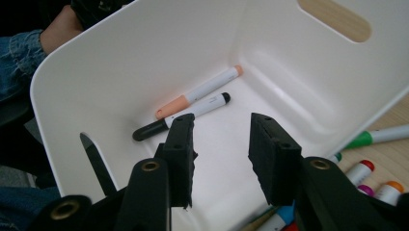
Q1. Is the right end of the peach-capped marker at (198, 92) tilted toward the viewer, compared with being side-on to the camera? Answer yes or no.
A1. No.

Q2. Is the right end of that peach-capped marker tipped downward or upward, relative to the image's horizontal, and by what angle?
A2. Up by 30°.

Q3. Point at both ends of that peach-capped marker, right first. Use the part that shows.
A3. (241, 68) and (156, 117)

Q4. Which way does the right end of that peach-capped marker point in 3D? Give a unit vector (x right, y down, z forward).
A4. x=0.85, y=-0.50, z=0.17

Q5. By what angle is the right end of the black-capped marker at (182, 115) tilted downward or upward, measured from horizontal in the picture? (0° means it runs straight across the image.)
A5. Up by 23°.

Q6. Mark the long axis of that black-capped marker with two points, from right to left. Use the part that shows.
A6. (229, 95) and (132, 136)

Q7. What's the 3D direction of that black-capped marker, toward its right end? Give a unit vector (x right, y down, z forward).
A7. x=0.91, y=-0.39, z=0.13

